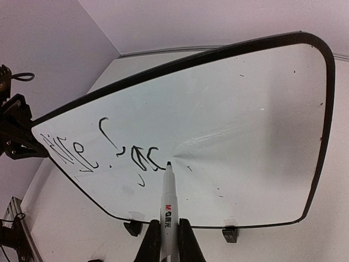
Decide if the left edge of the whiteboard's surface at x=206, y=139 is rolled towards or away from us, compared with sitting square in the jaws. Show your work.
Normal (right, down, forward): [-0.22, 0.63, -0.75]
Line between the fingertips: [1.00, -0.01, 0.02]
Result: Away.

